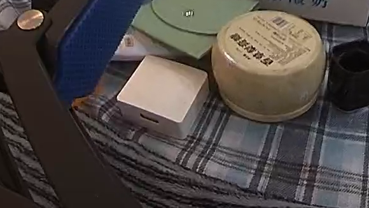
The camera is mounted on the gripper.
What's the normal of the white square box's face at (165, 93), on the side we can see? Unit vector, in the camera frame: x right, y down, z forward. (-0.09, -0.63, -0.77)
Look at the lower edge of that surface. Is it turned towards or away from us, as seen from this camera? Towards.
